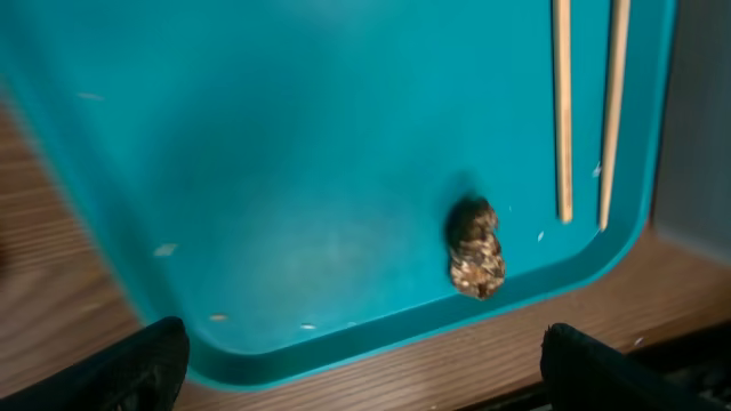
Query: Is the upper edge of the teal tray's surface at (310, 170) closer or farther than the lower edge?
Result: closer
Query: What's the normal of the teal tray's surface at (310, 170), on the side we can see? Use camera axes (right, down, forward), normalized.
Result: x=0.20, y=0.38, z=-0.91
